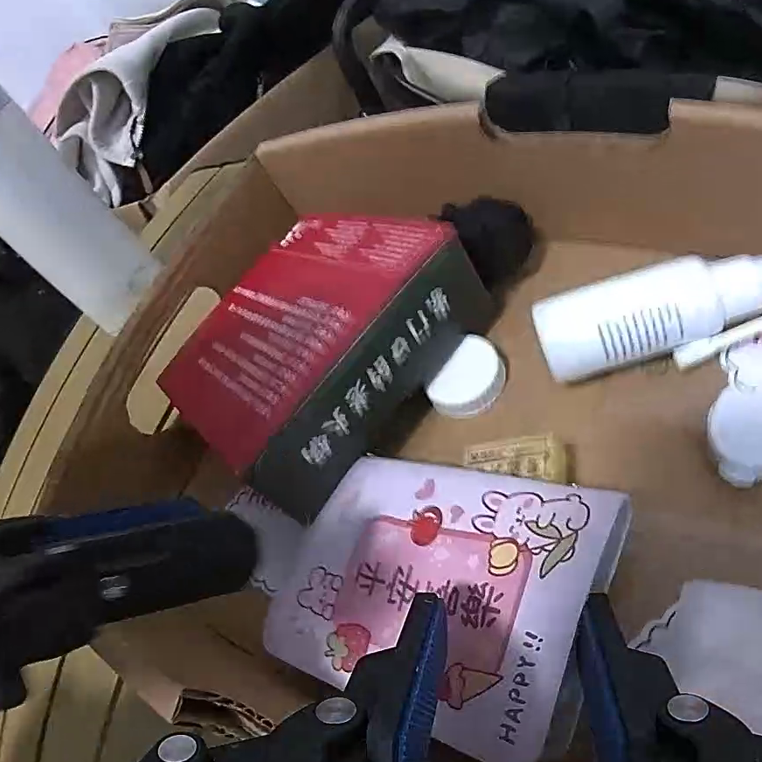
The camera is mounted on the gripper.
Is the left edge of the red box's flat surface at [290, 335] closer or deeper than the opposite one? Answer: Deeper
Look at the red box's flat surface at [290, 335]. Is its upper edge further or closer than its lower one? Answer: Further
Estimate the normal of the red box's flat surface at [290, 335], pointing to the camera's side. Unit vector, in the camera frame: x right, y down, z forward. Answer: (-0.47, -0.56, -0.68)
